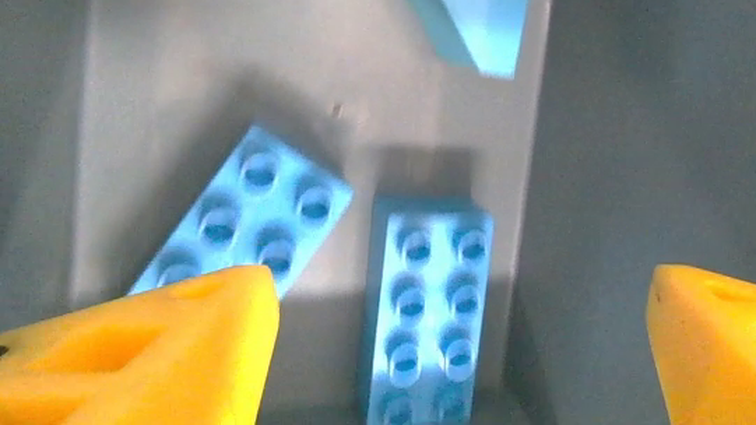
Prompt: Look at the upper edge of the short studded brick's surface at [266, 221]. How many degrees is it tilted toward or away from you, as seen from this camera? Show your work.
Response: Normal (right, down, forward): x=0.23, y=0.25, z=-0.94
Result: 15° toward

